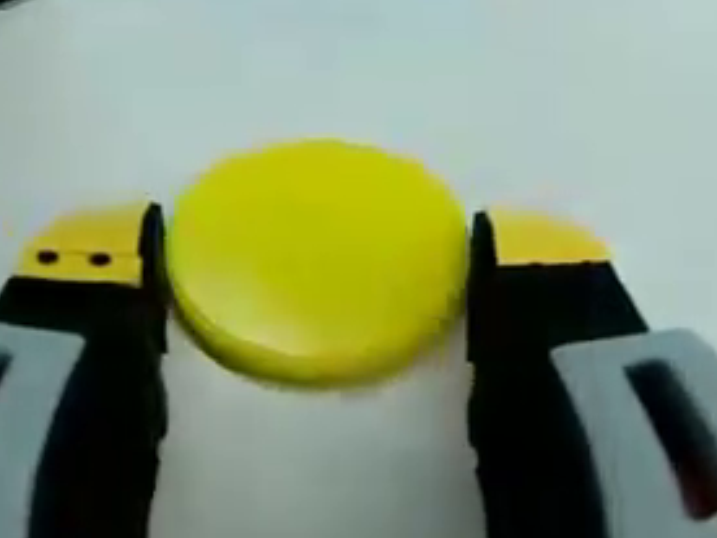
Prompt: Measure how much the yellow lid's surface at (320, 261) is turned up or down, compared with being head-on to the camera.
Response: 31° up.

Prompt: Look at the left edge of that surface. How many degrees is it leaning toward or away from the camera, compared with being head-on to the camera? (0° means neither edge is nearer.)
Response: 3° toward.

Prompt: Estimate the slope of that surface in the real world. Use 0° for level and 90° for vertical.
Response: 6°.

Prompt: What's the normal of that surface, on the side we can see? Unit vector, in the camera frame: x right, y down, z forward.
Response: [0.09, -0.51, -0.86]

